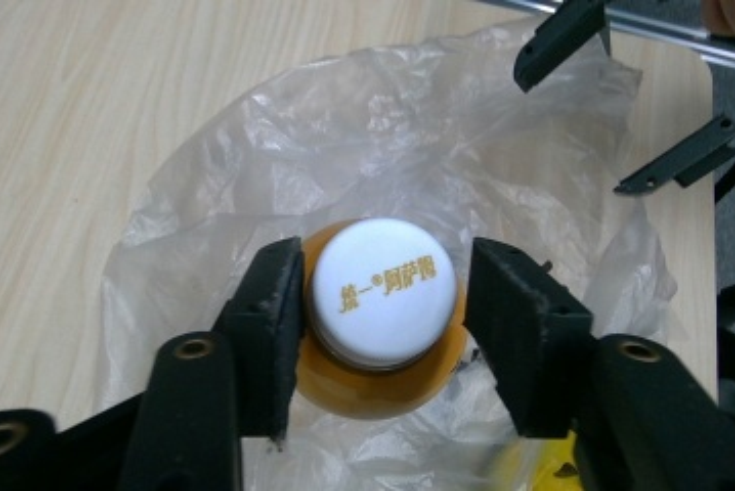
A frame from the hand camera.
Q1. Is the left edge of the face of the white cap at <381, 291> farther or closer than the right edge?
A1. Closer.

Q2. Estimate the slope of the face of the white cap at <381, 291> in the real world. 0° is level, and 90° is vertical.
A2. 5 deg.

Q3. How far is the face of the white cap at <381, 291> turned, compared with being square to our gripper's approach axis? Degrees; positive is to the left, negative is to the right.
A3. -5

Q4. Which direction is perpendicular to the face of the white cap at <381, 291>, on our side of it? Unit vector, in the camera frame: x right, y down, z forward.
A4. x=0.12, y=-0.20, z=-0.97

